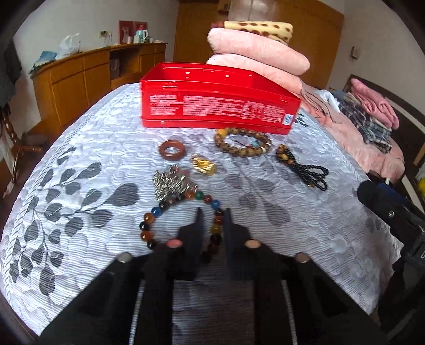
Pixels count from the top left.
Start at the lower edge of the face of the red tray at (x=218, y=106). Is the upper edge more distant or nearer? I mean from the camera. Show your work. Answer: Normal (right, down, forward): [0.17, 0.69, -0.70]
Result: Nearer
